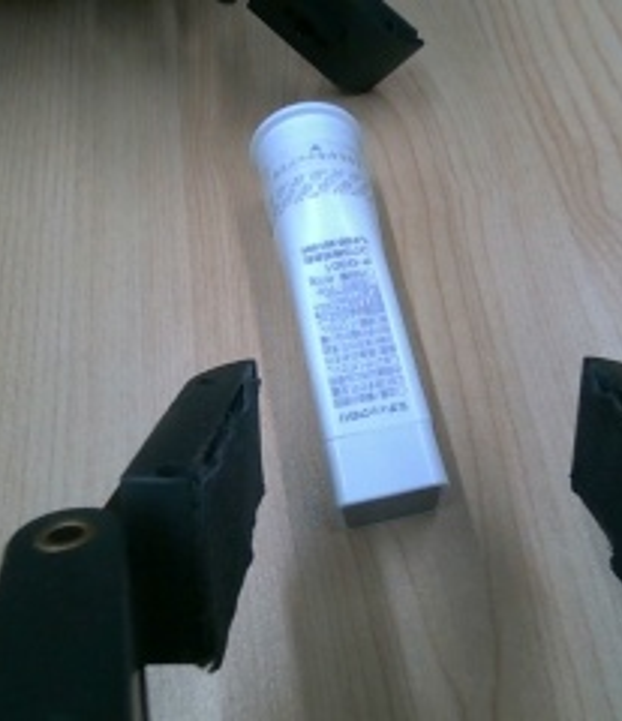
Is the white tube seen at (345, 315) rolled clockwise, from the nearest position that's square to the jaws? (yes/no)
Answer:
no
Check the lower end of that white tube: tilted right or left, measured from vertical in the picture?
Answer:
right
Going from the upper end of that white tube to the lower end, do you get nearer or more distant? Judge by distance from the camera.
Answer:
nearer
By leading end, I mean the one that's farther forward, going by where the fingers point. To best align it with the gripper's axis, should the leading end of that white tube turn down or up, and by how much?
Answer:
turn it down by 47 degrees
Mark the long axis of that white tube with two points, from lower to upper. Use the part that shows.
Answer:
(394, 516) and (295, 105)
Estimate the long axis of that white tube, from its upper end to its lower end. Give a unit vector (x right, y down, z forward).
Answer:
[0.18, 0.88, -0.45]
